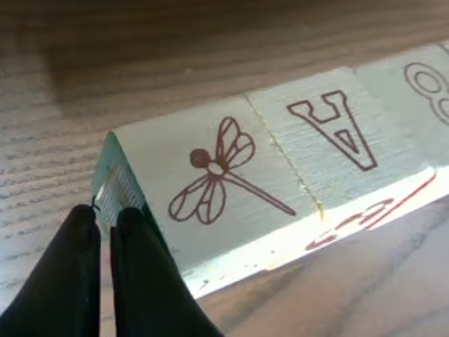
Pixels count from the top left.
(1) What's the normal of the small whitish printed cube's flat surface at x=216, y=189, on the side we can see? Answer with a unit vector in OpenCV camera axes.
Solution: [0.33, -0.46, -0.82]
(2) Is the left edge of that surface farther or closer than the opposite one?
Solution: closer
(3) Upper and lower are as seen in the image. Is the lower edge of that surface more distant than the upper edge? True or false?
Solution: false
